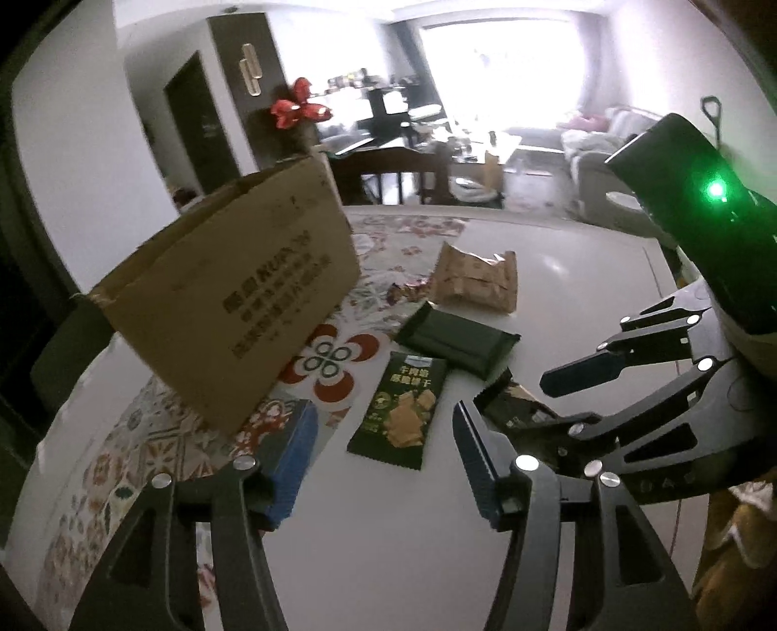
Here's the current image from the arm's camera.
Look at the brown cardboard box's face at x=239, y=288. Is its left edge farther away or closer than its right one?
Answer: Closer.
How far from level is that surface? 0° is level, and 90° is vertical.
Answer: 89 degrees.
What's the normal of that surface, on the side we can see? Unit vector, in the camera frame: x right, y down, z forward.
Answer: (0.88, 0.17, -0.45)
